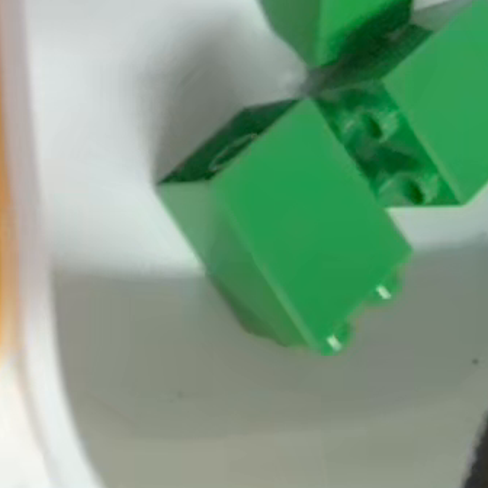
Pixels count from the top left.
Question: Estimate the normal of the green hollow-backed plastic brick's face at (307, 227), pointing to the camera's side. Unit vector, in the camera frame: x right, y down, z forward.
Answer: x=0.42, y=0.02, z=-0.91

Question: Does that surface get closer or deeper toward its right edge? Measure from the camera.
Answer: deeper

